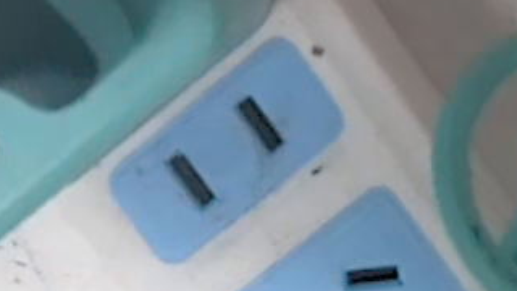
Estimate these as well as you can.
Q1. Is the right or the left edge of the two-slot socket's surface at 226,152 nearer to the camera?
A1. the right edge

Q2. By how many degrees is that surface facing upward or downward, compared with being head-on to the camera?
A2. downward by 11 degrees

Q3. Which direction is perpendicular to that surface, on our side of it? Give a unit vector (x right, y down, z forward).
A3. (-0.17, 0.18, -0.97)

